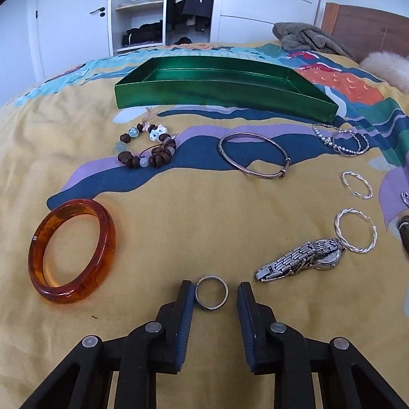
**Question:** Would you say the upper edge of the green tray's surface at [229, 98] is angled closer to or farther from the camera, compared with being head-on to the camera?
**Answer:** closer to the camera

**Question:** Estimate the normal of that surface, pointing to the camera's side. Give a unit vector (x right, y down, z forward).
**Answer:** [0.00, 0.75, -0.66]

